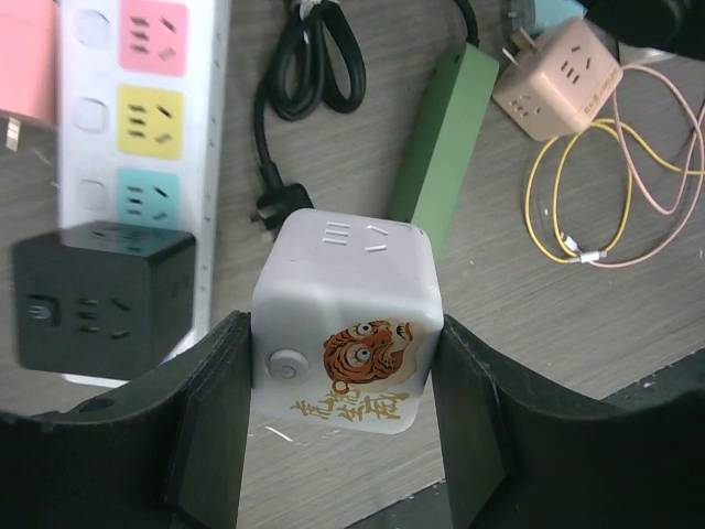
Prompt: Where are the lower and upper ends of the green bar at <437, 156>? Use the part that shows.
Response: <408, 255> and <470, 44>

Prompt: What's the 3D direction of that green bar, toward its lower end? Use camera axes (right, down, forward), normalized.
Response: [-0.28, 0.96, 0.05]

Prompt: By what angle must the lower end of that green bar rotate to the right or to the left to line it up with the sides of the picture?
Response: Turn it to the right by 17 deg.

